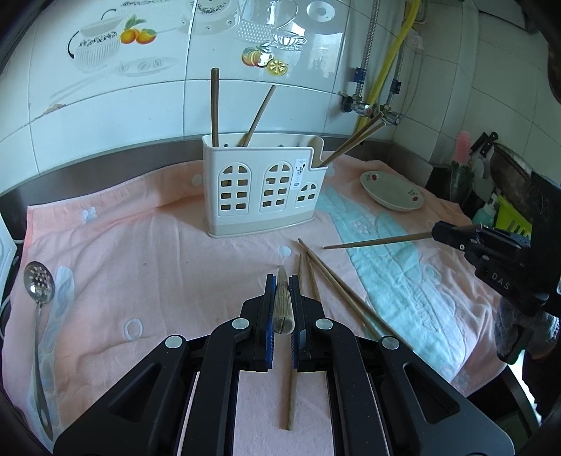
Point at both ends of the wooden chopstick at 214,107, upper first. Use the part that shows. 215,67 and 215,147
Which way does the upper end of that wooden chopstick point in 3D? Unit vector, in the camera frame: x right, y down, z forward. [0.18, -0.48, -0.86]
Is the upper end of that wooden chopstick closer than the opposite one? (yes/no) yes
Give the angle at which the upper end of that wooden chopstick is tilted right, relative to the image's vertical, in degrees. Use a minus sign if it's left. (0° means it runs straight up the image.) 0
